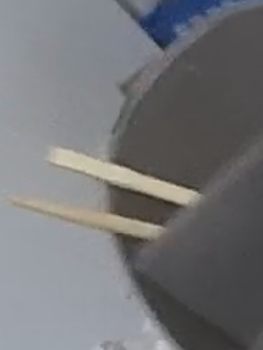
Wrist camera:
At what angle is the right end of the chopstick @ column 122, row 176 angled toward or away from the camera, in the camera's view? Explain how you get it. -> Ends: right column 197, row 201; left column 48, row 152
Axis, left to right (right, down, forward): [0.95, 0.31, -0.02]
Result: Toward the camera by 2 degrees
